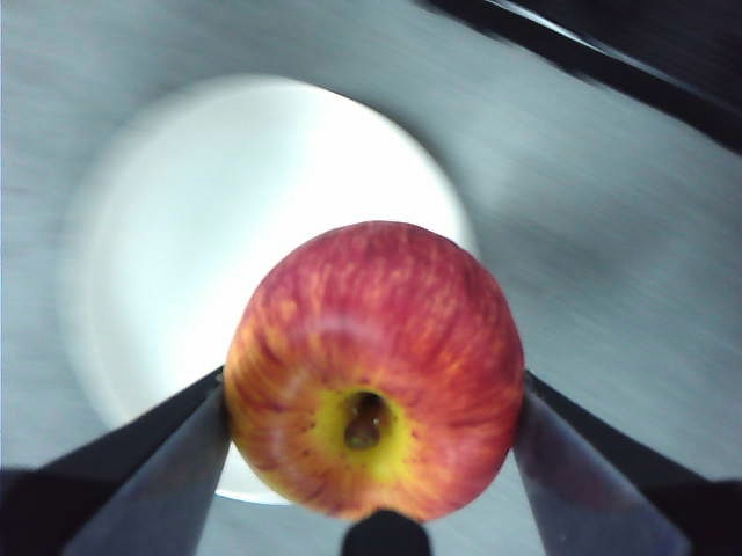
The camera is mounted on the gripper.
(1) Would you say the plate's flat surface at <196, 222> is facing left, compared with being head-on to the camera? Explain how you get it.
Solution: Normal (right, down, forward): [-0.18, -0.10, -0.98]
Result: Yep.
